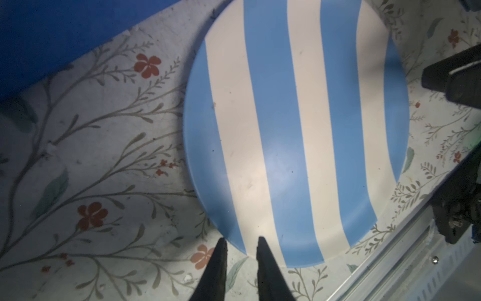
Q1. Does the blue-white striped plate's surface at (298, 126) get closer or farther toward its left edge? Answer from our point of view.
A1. closer

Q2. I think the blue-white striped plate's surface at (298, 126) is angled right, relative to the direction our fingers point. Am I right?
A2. yes

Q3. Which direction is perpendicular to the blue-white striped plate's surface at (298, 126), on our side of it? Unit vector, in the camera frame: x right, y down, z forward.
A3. [0.30, 0.09, -0.95]

